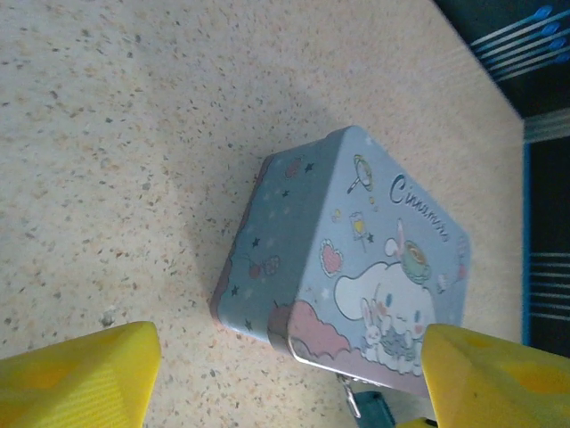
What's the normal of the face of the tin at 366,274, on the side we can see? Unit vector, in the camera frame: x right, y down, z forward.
[0.64, -0.07, -0.77]
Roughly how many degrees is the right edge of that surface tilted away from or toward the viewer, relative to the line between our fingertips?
41 deg away
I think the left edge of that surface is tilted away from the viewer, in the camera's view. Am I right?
no
